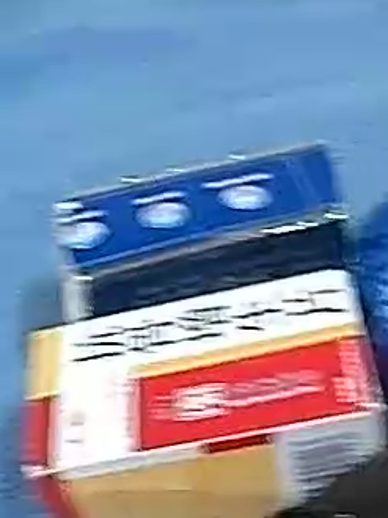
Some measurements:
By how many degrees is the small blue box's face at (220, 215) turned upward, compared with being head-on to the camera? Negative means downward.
49
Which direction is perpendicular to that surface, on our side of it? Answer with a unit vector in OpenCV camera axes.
[-0.12, -0.73, -0.68]
